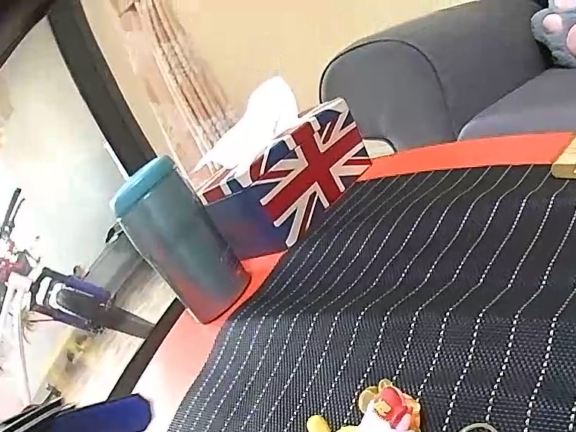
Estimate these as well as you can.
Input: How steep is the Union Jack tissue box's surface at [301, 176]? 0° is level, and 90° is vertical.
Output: 90 degrees
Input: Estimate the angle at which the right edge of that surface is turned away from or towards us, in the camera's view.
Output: away from us by 44 degrees
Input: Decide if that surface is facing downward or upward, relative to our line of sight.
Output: upward
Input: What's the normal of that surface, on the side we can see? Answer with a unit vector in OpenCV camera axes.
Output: (0.66, -0.13, -0.74)
